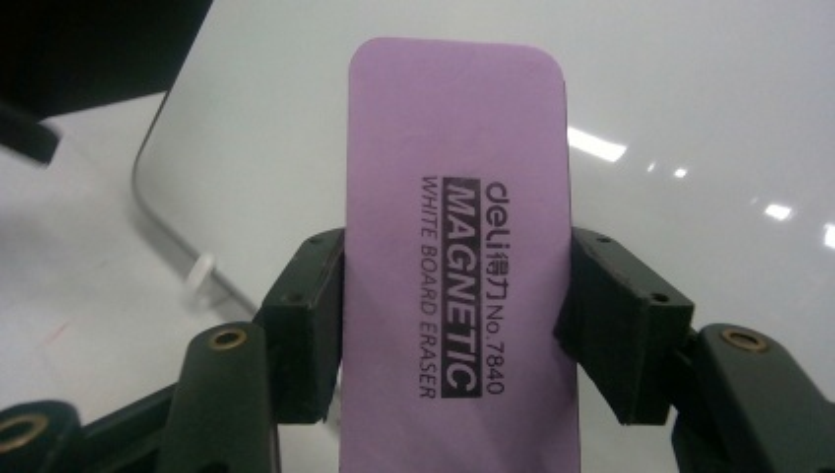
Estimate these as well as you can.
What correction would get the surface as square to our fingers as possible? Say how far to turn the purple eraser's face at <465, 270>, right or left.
turn it 3 degrees left

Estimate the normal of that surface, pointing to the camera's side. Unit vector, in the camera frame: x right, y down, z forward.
(0.06, -0.10, -0.99)

